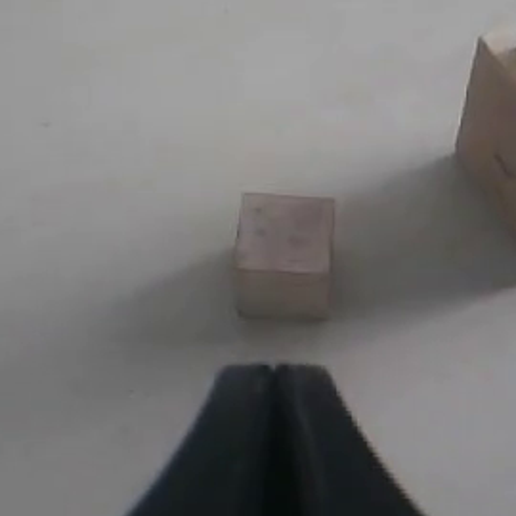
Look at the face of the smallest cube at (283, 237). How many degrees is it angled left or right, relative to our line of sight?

1 degree left

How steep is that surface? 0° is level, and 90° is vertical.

0 degrees

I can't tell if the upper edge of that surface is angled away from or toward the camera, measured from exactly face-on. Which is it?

away from the camera

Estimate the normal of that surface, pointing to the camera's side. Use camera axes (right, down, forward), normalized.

[-0.04, -0.53, -0.85]

